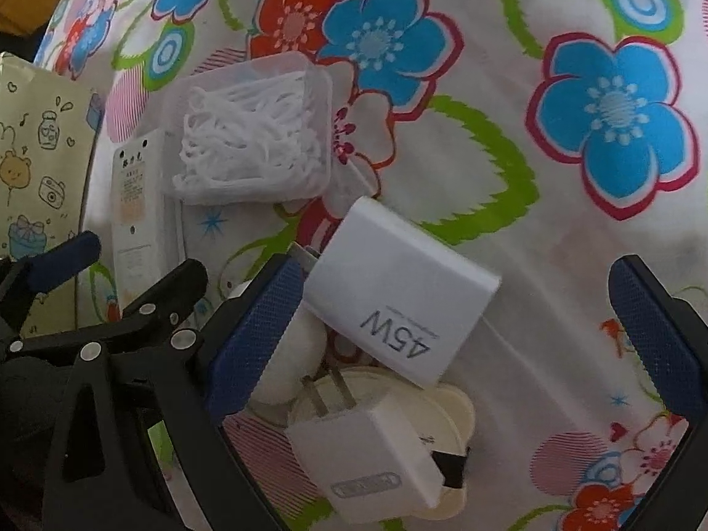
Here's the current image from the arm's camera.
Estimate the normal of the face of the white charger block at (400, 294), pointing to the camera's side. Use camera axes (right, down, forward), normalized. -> [-0.34, -0.02, -0.94]
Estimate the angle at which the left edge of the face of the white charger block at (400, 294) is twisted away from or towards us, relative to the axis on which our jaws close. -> Away from us by 5 degrees.
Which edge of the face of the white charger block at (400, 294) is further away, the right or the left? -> The left edge.
